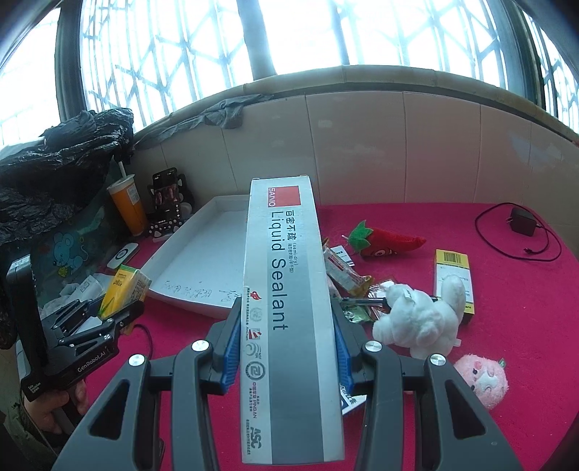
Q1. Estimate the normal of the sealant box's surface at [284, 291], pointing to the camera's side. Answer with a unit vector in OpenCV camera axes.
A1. x=-0.03, y=-0.65, z=-0.76

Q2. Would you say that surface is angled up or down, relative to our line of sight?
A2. Up.

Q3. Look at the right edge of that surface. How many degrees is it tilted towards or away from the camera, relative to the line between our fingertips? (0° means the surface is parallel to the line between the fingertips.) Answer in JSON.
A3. {"direction": "towards", "degrees": 2}

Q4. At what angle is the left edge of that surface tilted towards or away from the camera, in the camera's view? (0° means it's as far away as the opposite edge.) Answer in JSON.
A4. {"direction": "away", "degrees": 3}

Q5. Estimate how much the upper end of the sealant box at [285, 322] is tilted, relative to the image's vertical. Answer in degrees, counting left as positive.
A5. 2

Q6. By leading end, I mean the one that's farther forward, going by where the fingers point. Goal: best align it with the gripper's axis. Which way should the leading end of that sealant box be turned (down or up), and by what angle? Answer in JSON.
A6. {"turn": "down", "degrees": 36}

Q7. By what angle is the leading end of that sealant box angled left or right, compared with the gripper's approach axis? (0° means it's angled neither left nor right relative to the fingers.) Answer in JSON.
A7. {"direction": "left", "degrees": 2}

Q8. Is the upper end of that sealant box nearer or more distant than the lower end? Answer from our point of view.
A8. More distant.

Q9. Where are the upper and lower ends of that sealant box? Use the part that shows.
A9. [281, 176] and [290, 464]

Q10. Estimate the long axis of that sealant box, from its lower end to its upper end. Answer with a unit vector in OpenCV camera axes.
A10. x=-0.04, y=-0.75, z=0.66

